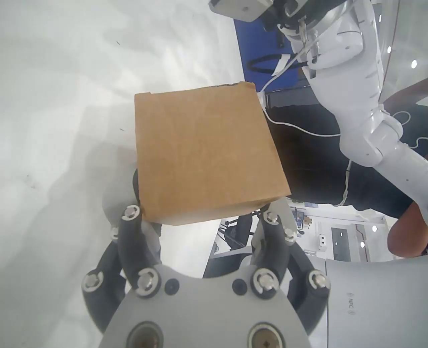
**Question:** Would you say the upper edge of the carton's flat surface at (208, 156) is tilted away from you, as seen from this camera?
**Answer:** Yes.

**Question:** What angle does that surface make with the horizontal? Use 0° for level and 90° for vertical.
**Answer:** 64 degrees.

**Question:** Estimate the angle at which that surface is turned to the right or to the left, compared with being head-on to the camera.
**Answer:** 0 degrees.

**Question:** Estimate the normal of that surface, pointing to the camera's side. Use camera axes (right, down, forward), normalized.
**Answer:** (0.03, -0.32, -0.95)

